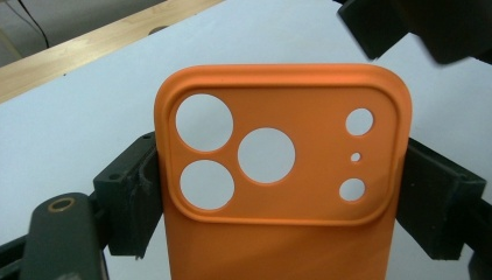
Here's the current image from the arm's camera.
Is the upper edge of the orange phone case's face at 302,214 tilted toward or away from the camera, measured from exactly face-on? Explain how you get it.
Normal (right, down, forward): (-0.03, 0.23, -0.97)
Result: Toward the camera.
